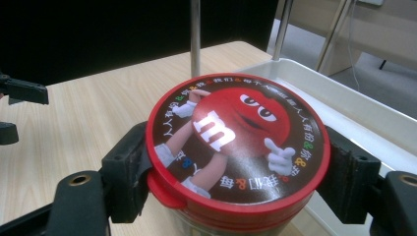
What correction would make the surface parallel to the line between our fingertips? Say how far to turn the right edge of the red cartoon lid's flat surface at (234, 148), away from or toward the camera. turn it 1° toward the camera
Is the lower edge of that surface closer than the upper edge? yes
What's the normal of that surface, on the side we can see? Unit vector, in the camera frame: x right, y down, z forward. x=0.03, y=-0.67, z=-0.74
